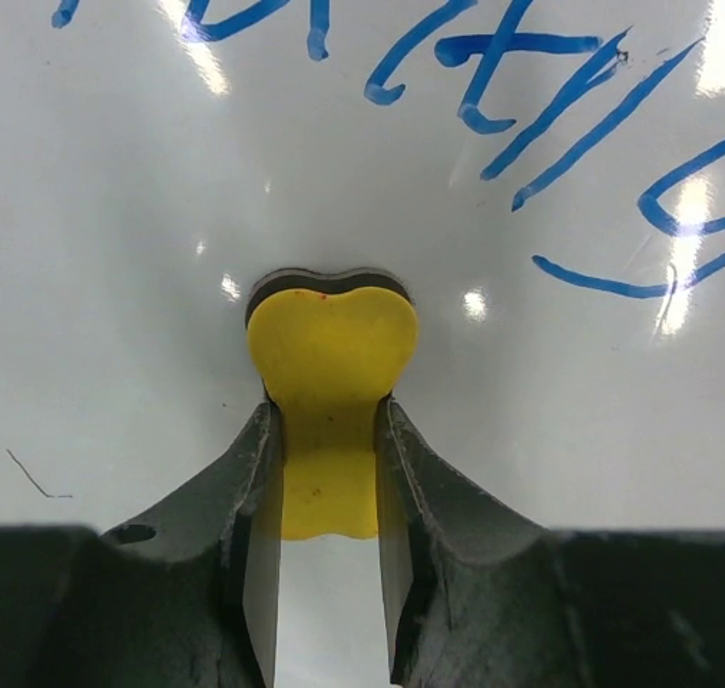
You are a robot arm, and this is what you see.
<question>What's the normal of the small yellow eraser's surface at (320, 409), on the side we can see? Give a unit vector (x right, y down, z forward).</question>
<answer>x=0.09, y=0.40, z=-0.91</answer>
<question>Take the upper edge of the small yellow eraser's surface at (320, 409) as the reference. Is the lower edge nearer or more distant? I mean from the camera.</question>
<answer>More distant.</answer>
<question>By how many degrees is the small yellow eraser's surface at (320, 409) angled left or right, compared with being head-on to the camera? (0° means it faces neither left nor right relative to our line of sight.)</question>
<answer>Right by 2 degrees.</answer>
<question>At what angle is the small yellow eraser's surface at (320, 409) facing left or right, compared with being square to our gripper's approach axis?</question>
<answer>Right by 4 degrees.</answer>
